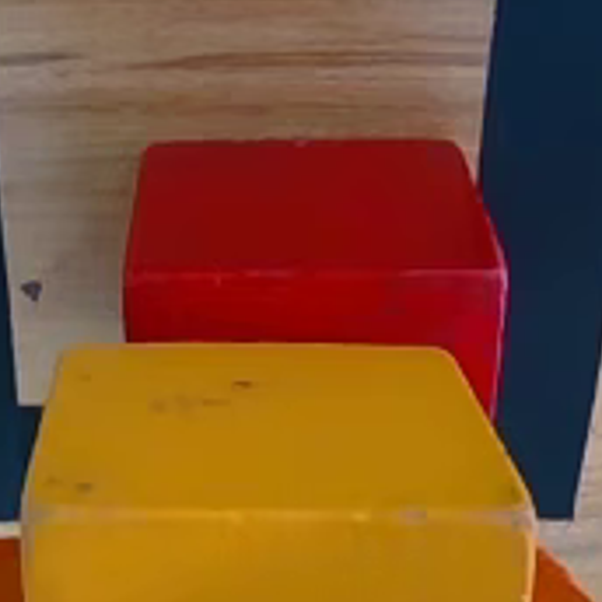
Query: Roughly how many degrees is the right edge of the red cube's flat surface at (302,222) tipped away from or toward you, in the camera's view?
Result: 1° away from me.
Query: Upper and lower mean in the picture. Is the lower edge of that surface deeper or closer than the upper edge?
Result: Closer.
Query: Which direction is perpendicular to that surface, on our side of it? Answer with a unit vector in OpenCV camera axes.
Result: [0.01, -0.92, -0.40]
